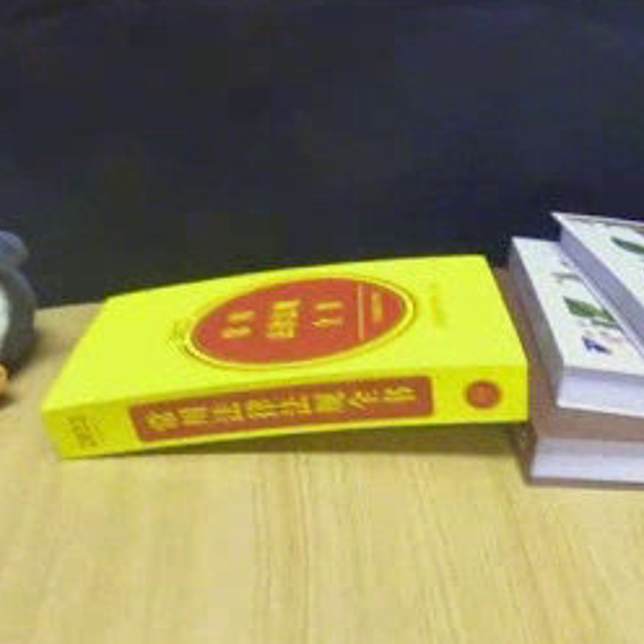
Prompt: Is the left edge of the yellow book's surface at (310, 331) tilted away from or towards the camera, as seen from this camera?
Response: away from the camera

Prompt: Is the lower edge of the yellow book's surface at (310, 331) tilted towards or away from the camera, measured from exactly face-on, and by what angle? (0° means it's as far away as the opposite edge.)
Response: towards the camera by 64 deg

